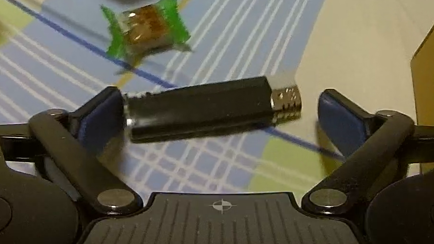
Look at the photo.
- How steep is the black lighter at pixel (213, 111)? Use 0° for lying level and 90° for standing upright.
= 3 deg
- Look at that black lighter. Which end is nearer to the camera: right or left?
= left
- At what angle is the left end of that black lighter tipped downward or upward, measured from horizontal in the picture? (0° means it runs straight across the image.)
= 8 deg down
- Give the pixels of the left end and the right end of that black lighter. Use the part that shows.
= (125, 122) and (300, 96)
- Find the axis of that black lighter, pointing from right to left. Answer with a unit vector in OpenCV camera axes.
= [-0.97, 0.15, -0.19]
